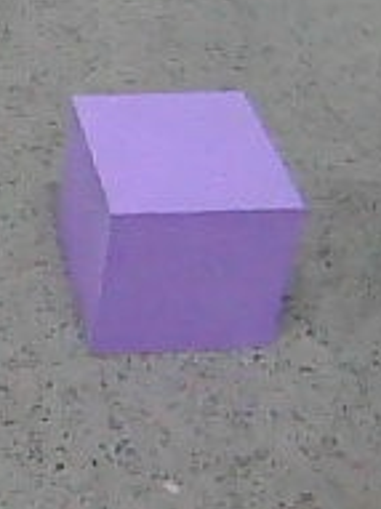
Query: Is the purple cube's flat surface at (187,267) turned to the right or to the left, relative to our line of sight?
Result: right
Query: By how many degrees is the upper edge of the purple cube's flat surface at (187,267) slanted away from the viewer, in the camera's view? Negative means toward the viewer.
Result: -45
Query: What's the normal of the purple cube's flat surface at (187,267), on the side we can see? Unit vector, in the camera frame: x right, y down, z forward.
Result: x=0.25, y=0.67, z=-0.70
